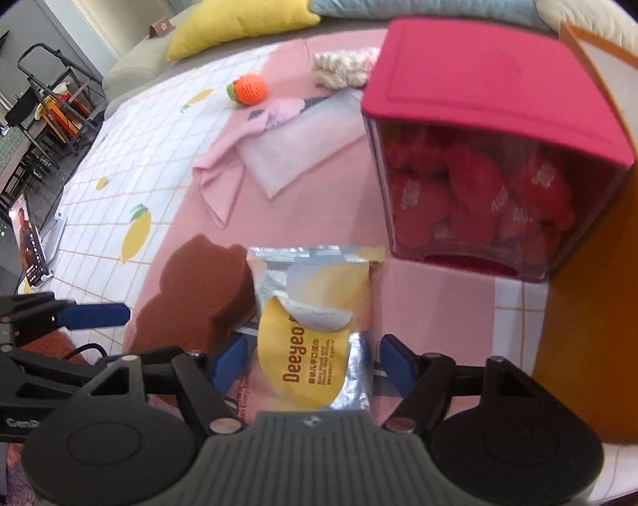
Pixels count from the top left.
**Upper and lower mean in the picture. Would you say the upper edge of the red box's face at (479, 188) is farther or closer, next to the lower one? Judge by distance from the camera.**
Closer

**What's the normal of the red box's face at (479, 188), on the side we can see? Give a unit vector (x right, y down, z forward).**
(-0.32, 0.84, -0.44)

